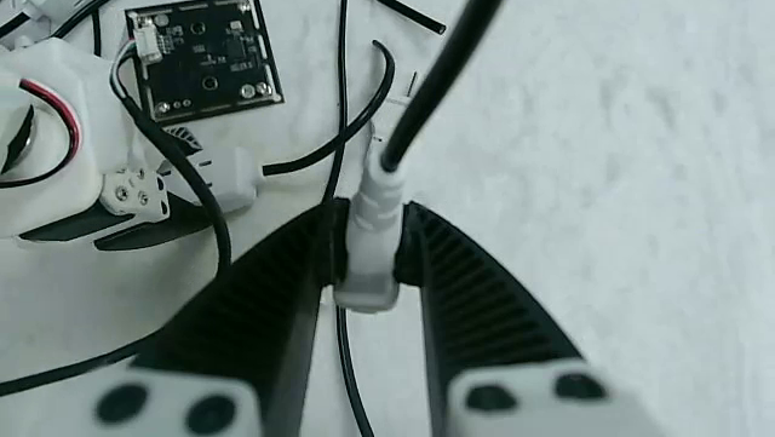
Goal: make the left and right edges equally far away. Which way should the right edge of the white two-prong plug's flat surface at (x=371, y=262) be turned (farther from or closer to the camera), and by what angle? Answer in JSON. {"turn": "farther", "degrees": 6}
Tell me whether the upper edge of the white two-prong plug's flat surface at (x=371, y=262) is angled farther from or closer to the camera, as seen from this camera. closer
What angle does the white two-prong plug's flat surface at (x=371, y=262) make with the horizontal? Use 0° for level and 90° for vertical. 43°
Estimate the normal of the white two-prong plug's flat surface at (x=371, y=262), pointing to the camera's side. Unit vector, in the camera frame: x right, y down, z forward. (-0.07, 0.51, -0.86)
